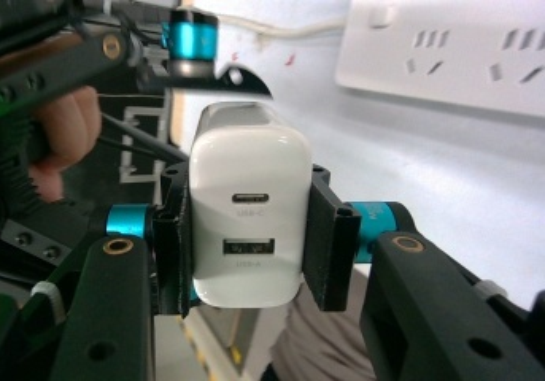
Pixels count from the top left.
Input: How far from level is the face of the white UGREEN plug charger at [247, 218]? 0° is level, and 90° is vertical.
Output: 60 degrees
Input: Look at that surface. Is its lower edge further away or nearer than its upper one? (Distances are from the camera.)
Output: further away
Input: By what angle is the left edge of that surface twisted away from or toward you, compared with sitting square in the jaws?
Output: away by 2 degrees
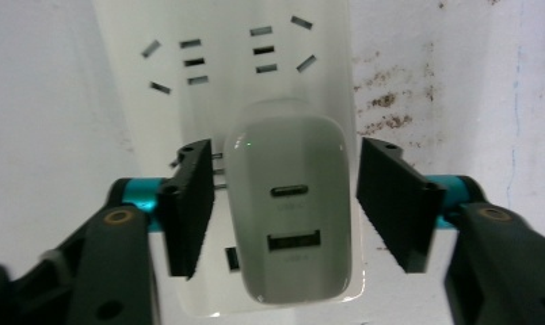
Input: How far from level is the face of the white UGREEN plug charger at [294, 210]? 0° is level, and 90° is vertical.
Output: 4 degrees
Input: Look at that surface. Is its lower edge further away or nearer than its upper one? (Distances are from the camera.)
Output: further away
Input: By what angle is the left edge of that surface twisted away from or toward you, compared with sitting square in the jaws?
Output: away by 2 degrees
